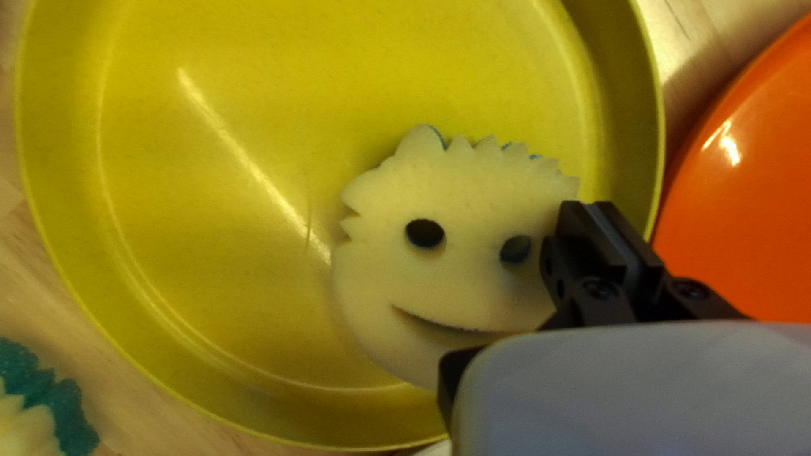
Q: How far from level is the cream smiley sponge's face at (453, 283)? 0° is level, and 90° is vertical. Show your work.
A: Normal (right, down, forward): [-0.14, 0.19, -0.97]
Up: [0.02, 0.25, -0.97]
Result: 10 degrees.
